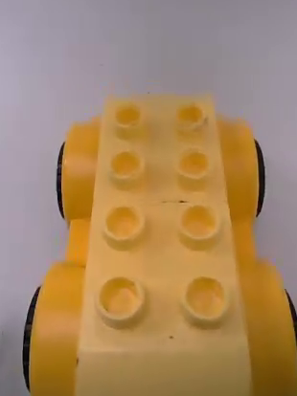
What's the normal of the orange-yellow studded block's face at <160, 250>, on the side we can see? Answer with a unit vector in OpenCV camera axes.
x=-0.02, y=-0.54, z=-0.84
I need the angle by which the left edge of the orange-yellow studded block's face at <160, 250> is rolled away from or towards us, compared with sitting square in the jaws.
away from us by 1°
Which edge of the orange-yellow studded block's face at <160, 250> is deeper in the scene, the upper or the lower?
the upper edge
